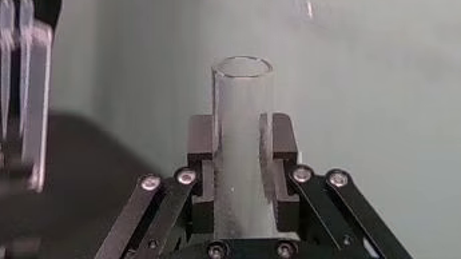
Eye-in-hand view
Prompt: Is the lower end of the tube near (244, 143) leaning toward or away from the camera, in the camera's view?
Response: Away.

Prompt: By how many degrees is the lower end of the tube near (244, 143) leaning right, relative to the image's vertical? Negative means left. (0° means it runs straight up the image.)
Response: -1

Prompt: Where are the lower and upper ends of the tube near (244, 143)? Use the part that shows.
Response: (241, 239) and (246, 56)

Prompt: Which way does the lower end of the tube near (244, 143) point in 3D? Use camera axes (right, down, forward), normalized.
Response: x=-0.03, y=0.96, z=0.29

